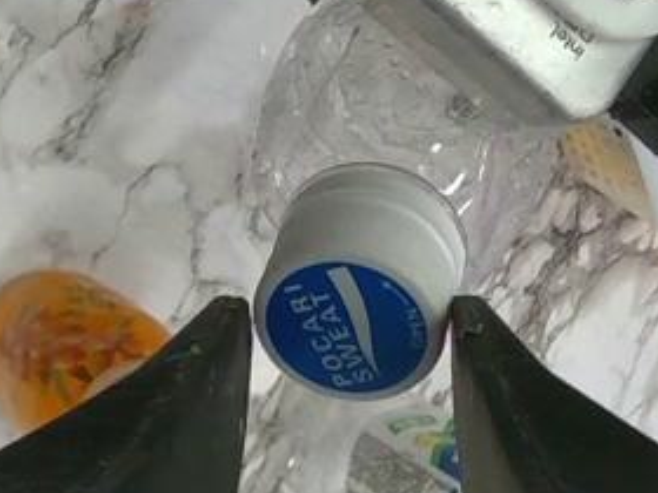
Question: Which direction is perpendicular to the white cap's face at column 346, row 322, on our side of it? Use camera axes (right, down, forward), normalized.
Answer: [-0.22, 0.53, -0.82]

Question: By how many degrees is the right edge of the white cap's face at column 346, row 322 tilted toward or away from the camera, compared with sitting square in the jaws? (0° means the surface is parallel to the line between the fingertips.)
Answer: Toward by 10 deg.

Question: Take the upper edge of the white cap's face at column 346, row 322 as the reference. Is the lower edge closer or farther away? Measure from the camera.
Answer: Farther away.

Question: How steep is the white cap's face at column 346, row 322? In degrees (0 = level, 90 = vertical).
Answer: 49 deg.

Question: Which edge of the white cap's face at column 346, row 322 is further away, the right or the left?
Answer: Left.

